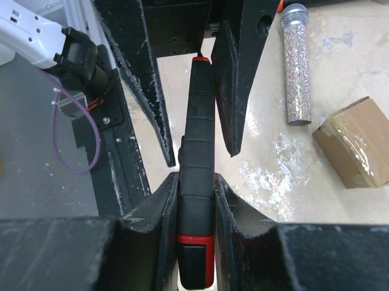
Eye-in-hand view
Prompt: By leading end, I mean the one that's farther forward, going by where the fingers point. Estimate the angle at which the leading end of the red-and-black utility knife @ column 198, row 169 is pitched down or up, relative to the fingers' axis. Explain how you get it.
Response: Ends: upper column 202, row 56; lower column 193, row 289
Axis, lower to upper (right, down, forward): x=0.04, y=-0.89, z=0.46
Fingers: x=0.01, y=-0.76, z=0.65
Result: 13° up

